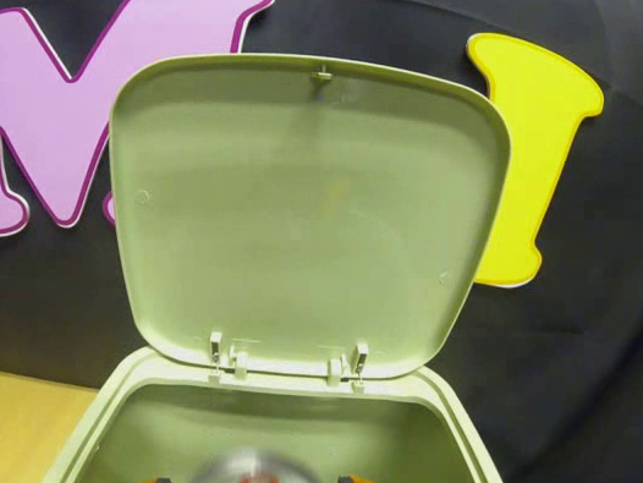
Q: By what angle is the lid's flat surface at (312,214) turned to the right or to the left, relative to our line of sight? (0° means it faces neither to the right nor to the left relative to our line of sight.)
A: 2 degrees to the right
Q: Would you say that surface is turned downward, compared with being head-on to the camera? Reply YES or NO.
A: YES
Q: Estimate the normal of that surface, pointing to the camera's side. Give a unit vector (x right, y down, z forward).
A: (0.04, 0.39, -0.92)
